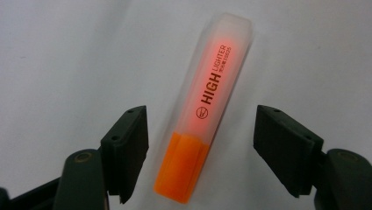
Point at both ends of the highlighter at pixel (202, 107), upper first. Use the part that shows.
(234, 15) and (170, 198)
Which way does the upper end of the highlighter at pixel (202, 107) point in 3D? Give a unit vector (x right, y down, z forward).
(0.33, -0.94, 0.01)
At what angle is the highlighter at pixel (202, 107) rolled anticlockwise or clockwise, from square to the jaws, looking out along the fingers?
Clockwise by 20°.
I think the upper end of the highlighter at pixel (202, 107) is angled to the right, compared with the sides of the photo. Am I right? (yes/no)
Yes.
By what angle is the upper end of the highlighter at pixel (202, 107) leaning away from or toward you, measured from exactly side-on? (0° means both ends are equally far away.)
Away from me by 1°.
